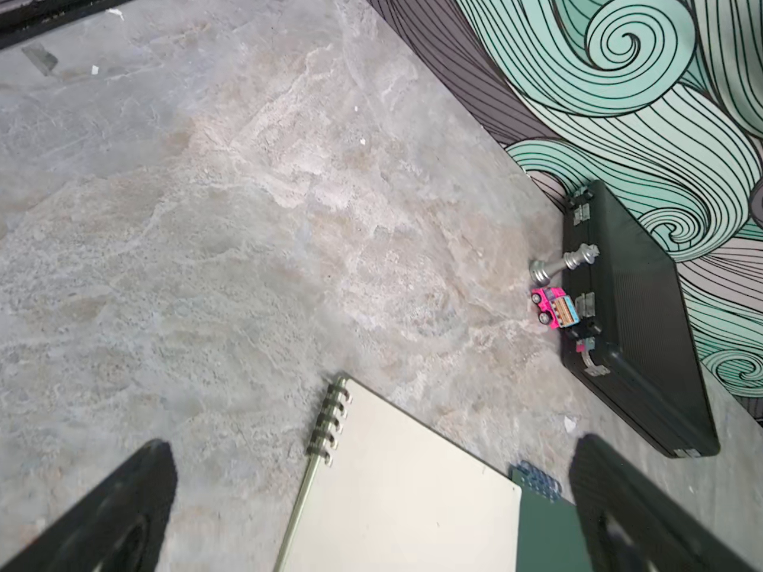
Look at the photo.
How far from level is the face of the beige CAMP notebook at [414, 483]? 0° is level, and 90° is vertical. 7 deg
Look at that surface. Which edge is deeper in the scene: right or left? The right edge
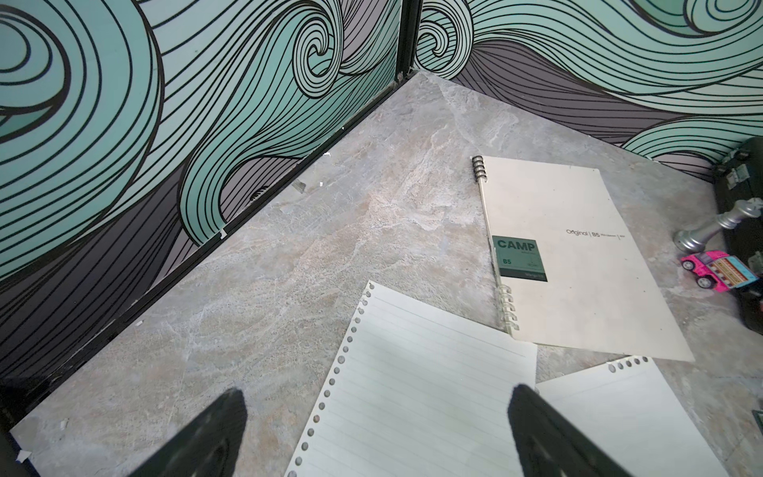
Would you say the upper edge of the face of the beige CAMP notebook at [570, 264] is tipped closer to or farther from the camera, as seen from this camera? Farther from the camera
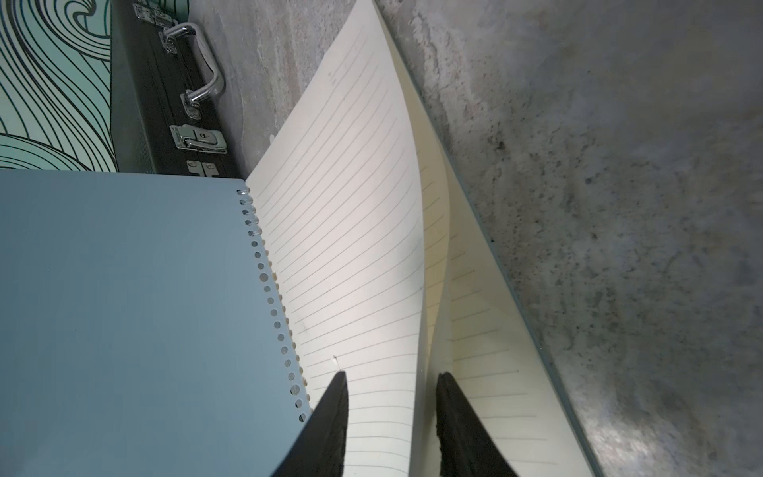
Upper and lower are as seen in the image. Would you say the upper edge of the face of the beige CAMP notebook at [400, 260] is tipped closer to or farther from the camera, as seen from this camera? Closer to the camera
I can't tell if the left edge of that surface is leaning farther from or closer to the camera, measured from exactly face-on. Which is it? Farther from the camera
